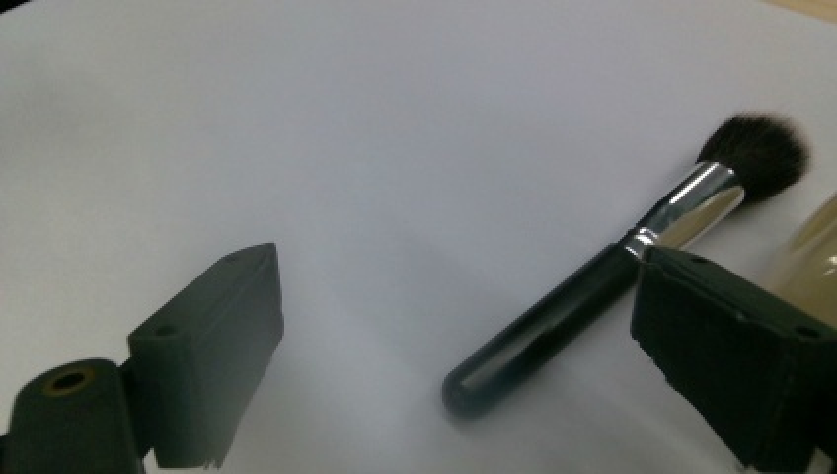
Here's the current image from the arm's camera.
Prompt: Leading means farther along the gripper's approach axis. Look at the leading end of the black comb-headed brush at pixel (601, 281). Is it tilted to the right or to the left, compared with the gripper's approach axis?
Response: Right

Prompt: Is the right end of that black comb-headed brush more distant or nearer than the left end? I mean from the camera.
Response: More distant

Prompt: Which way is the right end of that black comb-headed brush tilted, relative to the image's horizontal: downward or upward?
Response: Up

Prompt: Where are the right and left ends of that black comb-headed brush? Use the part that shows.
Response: (789, 123) and (449, 408)

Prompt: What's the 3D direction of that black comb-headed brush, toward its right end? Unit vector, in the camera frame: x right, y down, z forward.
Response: x=0.80, y=-0.57, z=0.20

